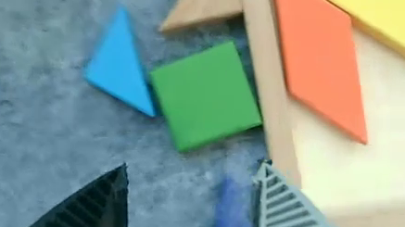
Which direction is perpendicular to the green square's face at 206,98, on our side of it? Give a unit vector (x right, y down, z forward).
(-0.05, 0.00, -1.00)
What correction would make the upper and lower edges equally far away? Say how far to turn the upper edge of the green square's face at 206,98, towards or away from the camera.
turn it 2 degrees towards the camera
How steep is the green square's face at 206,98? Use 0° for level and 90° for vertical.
1 degree
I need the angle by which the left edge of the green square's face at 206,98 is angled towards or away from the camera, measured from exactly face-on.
3 degrees away from the camera
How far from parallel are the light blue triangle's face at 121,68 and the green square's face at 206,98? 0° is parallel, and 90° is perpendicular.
1 degree
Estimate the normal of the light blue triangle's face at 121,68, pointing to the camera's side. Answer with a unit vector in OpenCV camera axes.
(-0.06, -0.02, -1.00)
